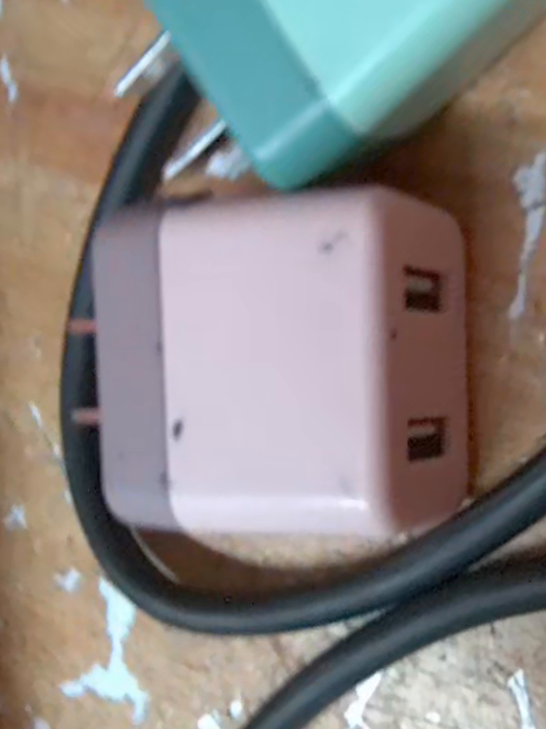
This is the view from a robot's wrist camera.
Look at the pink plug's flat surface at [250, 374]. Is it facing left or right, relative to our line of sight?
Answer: left
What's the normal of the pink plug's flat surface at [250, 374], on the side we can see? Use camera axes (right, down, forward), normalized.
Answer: x=-0.60, y=0.00, z=-0.80
